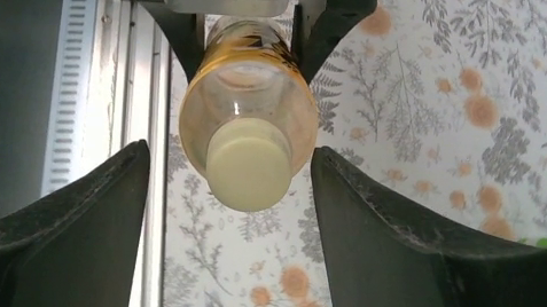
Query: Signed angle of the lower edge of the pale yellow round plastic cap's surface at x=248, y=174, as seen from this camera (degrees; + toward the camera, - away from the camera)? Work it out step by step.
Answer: Normal (right, down, forward): (0.09, 0.35, -0.93)
Result: -23
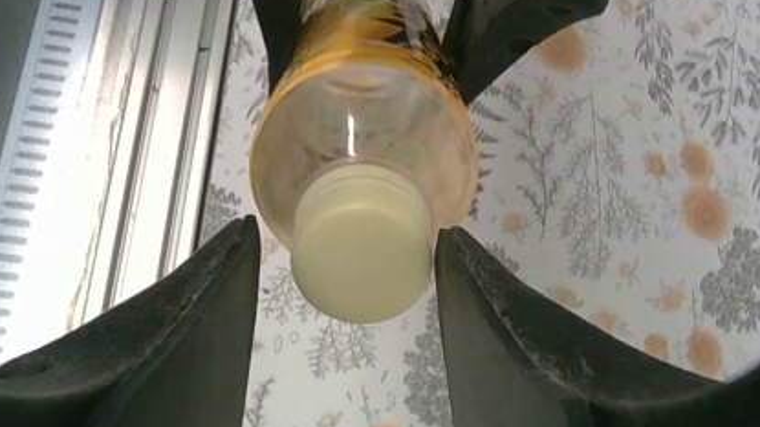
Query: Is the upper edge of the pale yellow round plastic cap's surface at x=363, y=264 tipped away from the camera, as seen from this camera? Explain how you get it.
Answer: Normal (right, down, forward): (0.00, 0.43, -0.90)
Result: No
